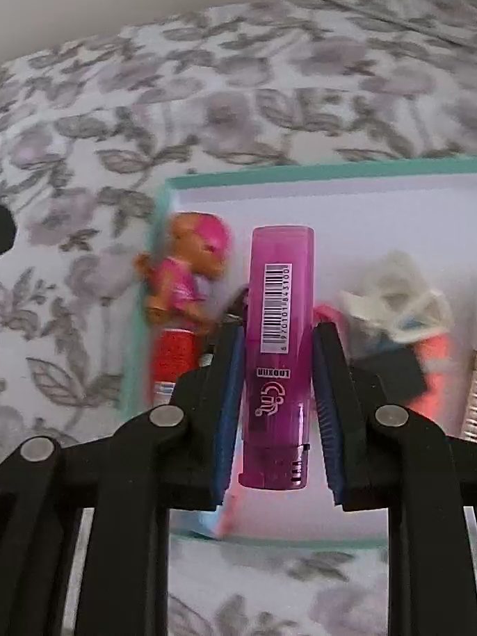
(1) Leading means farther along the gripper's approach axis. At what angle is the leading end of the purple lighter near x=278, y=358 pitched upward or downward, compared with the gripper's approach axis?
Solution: up by 57°
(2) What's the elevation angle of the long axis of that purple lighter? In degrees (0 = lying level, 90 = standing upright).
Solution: 13°
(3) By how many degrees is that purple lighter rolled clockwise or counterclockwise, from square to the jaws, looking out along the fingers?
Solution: CW by 2°
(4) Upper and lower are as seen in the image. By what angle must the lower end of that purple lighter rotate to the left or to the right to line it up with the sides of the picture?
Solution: turn it right by 2°
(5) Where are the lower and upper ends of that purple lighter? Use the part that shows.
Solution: x=273, y=489 and x=283, y=225
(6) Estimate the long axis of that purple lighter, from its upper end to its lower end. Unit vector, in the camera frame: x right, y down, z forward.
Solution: x=-0.05, y=1.00, z=-0.08
